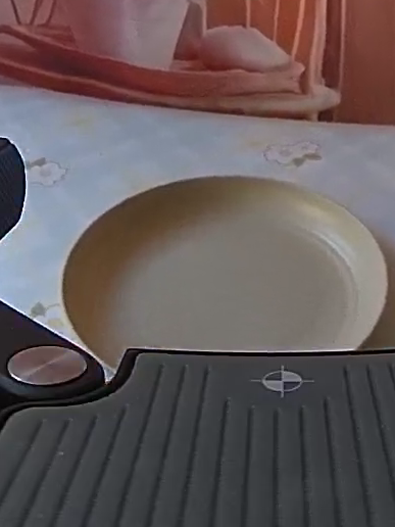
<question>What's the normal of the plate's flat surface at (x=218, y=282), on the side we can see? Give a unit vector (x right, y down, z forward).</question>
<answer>[-0.07, -0.70, -0.71]</answer>
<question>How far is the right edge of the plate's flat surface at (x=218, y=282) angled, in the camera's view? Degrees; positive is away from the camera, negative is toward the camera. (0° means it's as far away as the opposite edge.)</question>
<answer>-4</answer>
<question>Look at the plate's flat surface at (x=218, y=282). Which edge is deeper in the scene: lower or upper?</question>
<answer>The upper edge.</answer>
